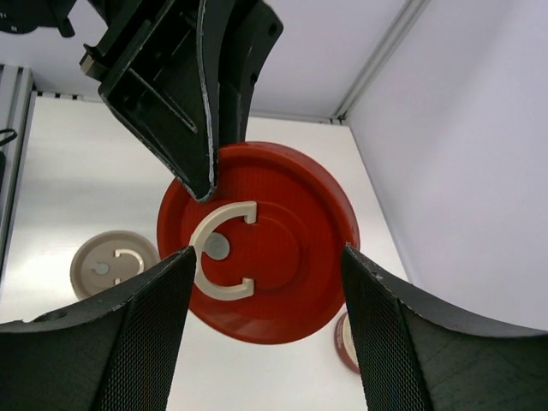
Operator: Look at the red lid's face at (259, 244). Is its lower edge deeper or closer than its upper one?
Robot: Deeper
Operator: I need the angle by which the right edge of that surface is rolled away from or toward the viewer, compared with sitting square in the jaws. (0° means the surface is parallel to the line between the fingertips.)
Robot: Toward by 14 degrees
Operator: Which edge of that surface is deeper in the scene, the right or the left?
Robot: Left
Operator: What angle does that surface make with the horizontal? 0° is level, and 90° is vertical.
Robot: 54 degrees
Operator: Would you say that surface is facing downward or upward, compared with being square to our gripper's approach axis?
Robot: Up
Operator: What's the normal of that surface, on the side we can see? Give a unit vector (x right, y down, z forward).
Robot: x=-0.23, y=0.20, z=-0.95
